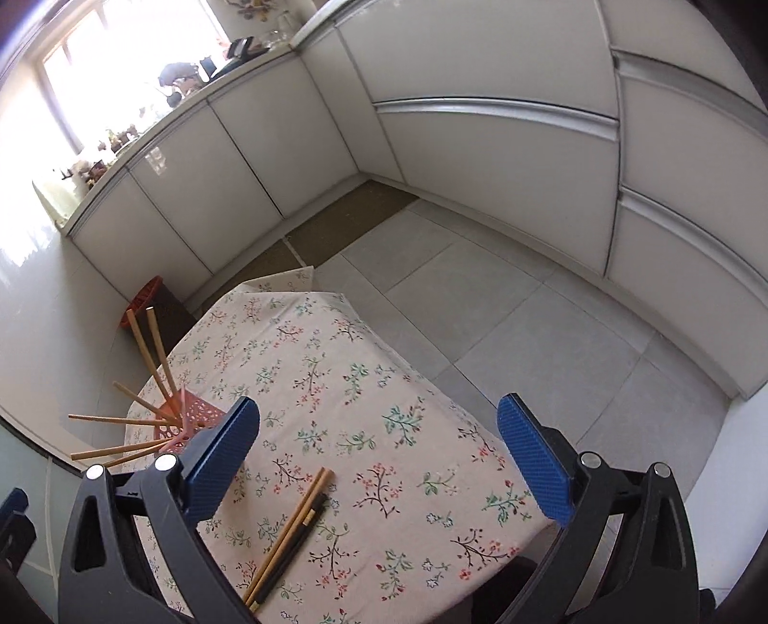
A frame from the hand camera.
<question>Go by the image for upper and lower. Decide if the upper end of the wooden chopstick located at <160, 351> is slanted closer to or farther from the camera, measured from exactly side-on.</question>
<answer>Closer</answer>
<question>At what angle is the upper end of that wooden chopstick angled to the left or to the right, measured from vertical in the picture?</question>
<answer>17° left</answer>
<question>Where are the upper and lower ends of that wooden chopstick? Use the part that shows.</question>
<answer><149, 307> and <175, 394></answer>
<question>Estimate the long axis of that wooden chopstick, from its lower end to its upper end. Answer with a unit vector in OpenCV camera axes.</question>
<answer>(-0.03, -0.95, -0.32)</answer>
